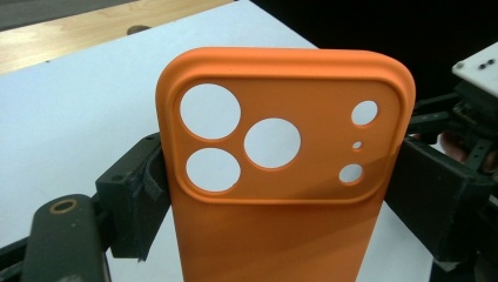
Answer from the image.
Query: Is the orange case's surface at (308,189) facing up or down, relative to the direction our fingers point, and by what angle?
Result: Down by 7°
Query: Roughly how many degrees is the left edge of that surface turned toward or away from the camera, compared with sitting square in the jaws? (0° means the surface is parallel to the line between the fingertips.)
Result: Toward by 1°
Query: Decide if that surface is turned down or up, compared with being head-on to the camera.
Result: Down
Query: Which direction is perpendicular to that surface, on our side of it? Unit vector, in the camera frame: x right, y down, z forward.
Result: [0.01, 0.41, -0.91]
